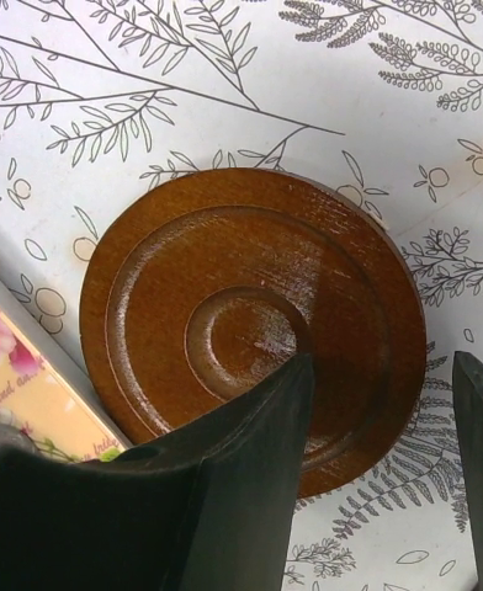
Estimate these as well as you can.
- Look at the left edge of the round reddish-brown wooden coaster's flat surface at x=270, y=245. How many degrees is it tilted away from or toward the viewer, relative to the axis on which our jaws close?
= 4 deg away.
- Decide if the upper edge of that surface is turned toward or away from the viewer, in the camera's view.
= Toward.
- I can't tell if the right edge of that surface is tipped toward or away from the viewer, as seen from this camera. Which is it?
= Toward.
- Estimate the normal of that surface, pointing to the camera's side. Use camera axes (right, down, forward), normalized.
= x=-0.34, y=0.28, z=-0.90
